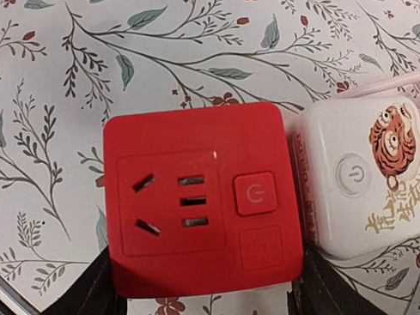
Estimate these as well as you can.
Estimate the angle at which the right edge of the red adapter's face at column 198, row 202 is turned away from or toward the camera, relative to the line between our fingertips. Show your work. Normal (right, down, forward): [0.04, -0.17, -0.98]
Line between the fingertips: [1.00, -0.02, 0.01]
Result: 2 degrees away from the camera
